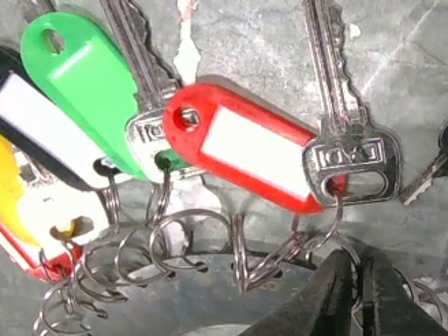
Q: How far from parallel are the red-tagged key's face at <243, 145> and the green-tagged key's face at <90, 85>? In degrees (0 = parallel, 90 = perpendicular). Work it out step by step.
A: Normal (right, down, forward): [-0.35, 0.43, -0.83]
Other normal: [-0.21, 0.41, -0.89]
Result: 8 deg.
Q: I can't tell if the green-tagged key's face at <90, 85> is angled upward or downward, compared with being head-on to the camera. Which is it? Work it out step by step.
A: Normal (right, down, forward): [-0.21, 0.41, -0.89]
Result: Down.
